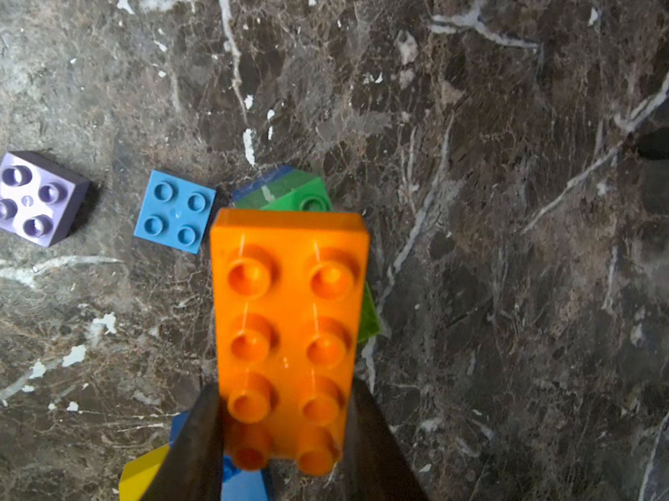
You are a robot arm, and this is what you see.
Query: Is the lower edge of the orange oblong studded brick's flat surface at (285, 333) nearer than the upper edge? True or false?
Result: false
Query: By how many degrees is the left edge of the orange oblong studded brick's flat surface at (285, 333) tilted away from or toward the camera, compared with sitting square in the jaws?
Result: 0°
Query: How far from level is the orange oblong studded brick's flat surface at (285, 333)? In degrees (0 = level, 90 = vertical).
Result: 13°
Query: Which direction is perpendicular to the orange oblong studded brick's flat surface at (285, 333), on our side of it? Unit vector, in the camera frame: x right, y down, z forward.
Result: x=0.14, y=0.43, z=-0.89
